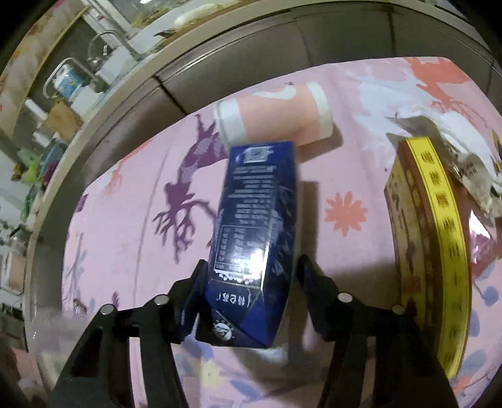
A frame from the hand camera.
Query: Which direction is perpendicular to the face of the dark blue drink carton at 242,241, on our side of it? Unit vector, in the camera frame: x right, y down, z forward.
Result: x=-0.32, y=-0.38, z=-0.87
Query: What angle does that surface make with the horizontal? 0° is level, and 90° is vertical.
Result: 7°
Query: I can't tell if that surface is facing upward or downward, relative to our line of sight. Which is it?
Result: up
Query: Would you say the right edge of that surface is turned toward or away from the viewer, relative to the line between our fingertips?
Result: toward
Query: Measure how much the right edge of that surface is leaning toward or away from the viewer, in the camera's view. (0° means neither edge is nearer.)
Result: 22° toward
